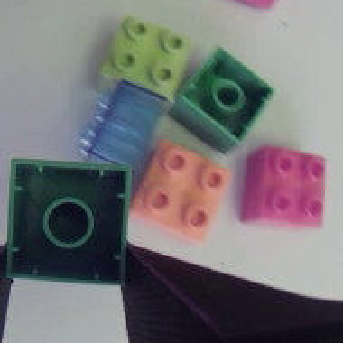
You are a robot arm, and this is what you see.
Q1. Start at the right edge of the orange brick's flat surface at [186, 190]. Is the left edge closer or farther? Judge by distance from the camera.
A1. closer

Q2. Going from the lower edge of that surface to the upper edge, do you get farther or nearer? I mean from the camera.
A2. farther

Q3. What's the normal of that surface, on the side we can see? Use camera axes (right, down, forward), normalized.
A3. x=0.26, y=-0.20, z=-0.94

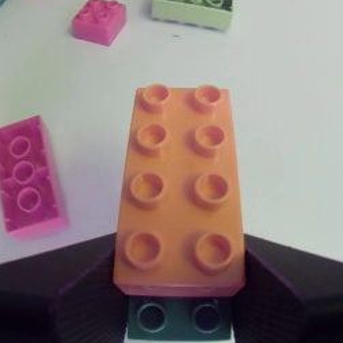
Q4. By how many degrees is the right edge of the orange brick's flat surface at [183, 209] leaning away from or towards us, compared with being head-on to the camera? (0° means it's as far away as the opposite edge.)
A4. towards by 1 degree

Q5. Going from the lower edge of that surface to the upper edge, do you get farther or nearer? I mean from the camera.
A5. farther

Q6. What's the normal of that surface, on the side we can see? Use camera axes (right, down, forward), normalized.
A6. x=-0.04, y=-0.51, z=-0.86

